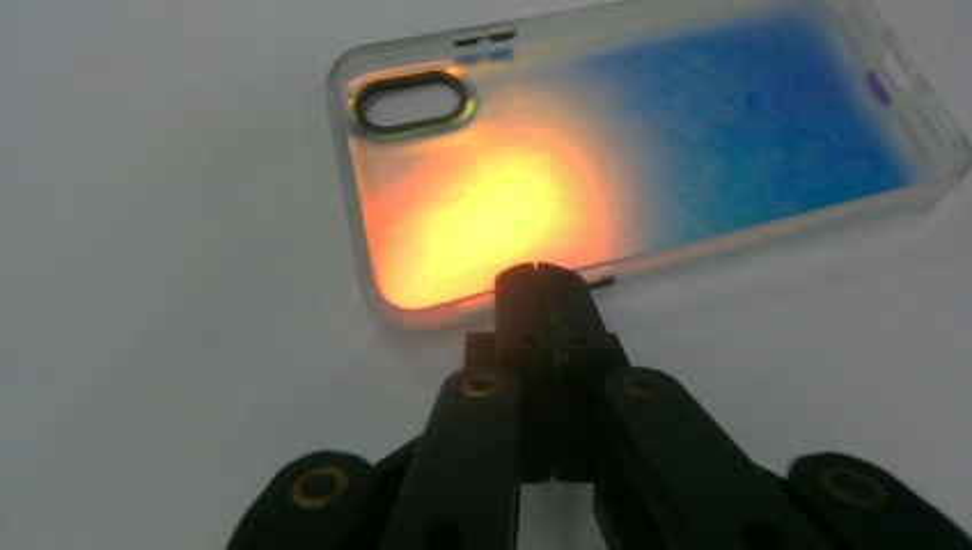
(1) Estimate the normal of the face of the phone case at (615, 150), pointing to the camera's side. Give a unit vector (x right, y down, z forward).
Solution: [0.00, -0.32, -0.95]
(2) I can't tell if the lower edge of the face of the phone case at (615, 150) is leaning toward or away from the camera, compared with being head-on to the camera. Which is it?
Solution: toward the camera
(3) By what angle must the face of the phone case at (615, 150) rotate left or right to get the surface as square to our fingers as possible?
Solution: 0°
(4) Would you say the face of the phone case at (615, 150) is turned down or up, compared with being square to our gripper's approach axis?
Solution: up
